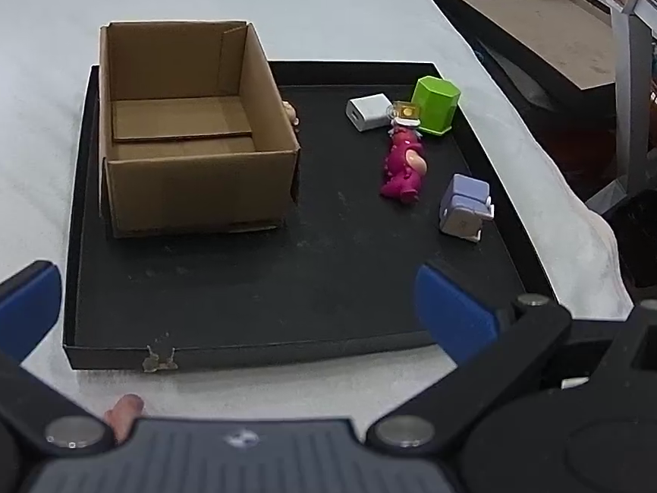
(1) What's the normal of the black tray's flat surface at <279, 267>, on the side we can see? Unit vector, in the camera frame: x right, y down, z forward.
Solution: [0.21, -0.59, -0.78]
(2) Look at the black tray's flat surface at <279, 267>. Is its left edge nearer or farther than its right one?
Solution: nearer
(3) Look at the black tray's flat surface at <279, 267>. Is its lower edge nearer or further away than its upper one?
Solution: nearer
